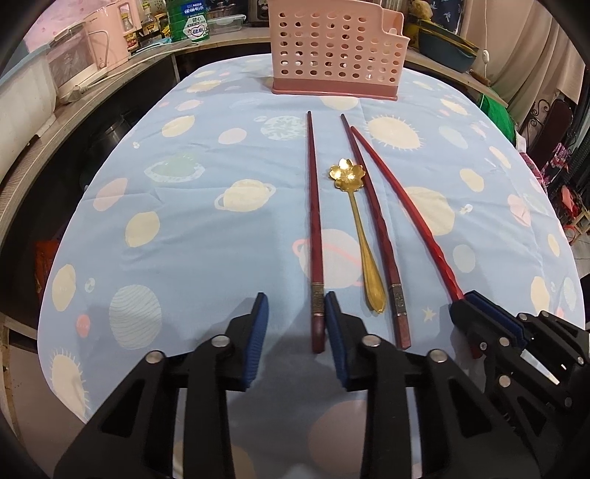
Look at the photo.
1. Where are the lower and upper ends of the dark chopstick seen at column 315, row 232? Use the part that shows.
column 318, row 353 and column 308, row 111
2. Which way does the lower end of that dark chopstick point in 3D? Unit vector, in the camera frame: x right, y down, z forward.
x=-0.01, y=0.86, z=-0.50
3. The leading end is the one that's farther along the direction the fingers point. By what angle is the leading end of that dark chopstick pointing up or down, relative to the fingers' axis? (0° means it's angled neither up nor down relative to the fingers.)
44 degrees up
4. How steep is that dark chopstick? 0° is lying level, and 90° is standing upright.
0 degrees
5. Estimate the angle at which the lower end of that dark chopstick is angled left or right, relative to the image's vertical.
2 degrees right
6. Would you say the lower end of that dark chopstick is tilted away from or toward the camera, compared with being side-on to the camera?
toward
